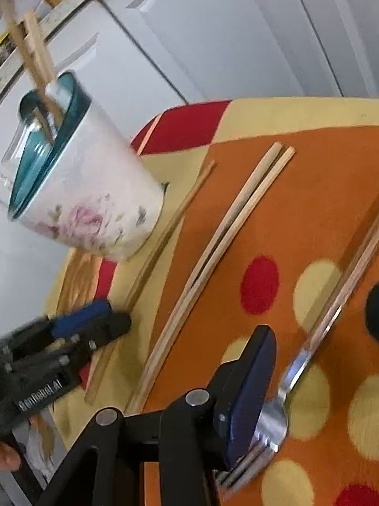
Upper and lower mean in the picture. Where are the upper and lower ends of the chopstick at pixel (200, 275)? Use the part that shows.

(286, 143) and (131, 415)

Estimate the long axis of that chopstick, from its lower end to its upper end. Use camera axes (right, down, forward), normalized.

[0.53, -0.85, -0.01]

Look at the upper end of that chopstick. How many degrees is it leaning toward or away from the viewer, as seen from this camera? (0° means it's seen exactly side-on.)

toward the viewer by 4°

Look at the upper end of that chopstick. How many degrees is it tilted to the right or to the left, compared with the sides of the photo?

to the right by 30°

